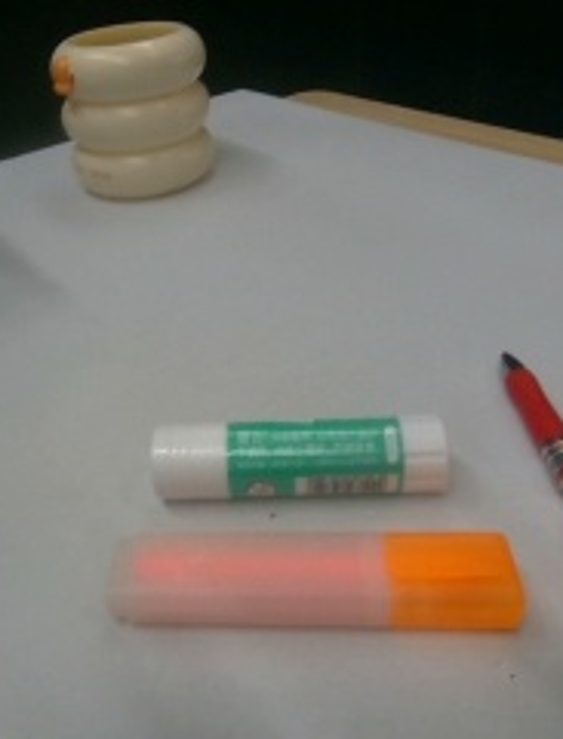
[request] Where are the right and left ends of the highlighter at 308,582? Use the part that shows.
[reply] 521,583 and 109,580
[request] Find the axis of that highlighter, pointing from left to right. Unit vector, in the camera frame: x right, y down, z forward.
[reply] x=1.00, y=-0.04, z=-0.04
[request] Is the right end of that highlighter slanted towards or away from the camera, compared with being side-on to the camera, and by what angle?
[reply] towards by 1°
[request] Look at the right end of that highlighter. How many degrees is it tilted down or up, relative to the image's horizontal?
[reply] 0°
